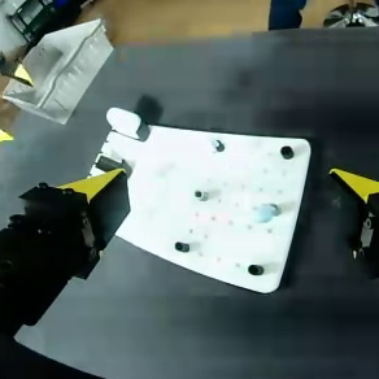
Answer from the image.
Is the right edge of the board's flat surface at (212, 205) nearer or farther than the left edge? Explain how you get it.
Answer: Normal (right, down, forward): [-0.49, -0.33, -0.81]
Result: Nearer
